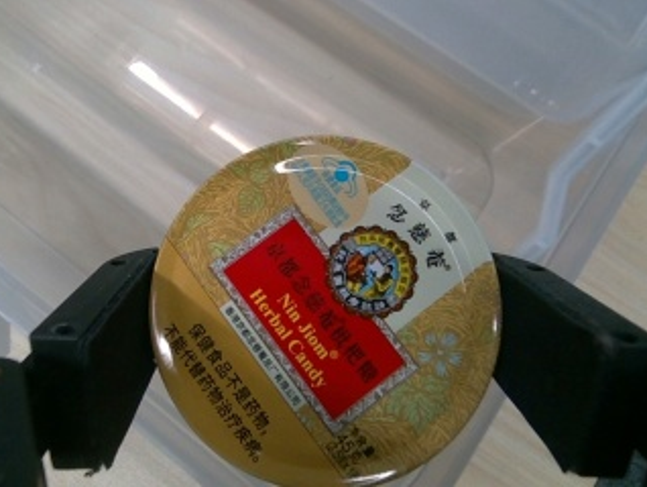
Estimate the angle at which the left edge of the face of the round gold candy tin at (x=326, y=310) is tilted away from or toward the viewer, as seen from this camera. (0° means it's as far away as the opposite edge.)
toward by 6°

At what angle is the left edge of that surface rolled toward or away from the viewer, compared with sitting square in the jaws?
away by 1°

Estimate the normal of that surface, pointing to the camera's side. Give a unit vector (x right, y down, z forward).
x=0.10, y=-0.11, z=-0.99

